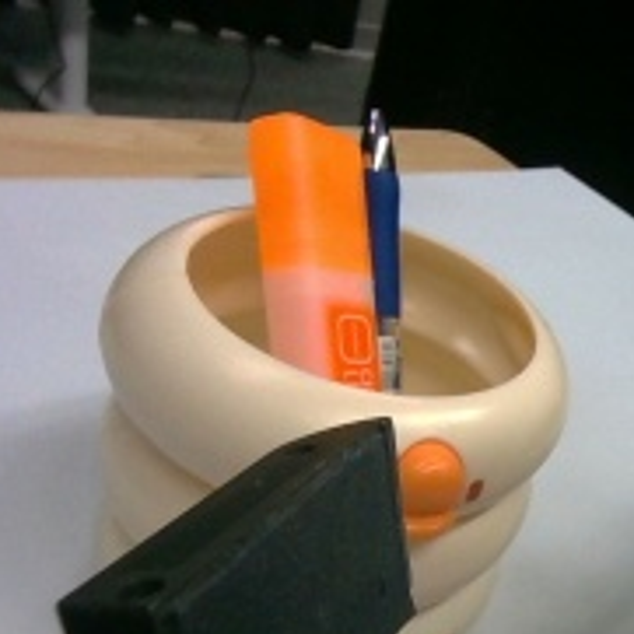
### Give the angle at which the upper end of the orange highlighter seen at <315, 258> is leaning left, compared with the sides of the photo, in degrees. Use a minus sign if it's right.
5

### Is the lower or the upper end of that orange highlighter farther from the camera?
upper

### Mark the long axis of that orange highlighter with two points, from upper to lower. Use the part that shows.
<301, 114> and <328, 392>

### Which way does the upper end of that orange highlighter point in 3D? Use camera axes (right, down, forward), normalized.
x=-0.06, y=-0.99, z=0.13

